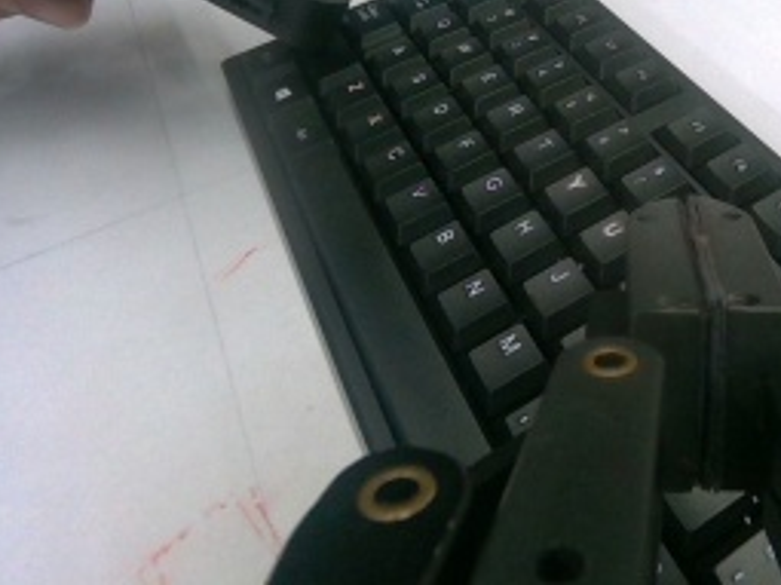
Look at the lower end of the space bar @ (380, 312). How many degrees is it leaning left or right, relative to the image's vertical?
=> right by 26°
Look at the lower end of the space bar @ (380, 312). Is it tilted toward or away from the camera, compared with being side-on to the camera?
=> toward
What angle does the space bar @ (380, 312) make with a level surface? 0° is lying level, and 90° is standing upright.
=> 1°
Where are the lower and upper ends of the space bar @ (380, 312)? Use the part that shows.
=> (457, 471) and (303, 151)
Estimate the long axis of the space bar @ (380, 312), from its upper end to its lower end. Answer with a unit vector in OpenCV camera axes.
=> x=0.34, y=0.69, z=-0.63
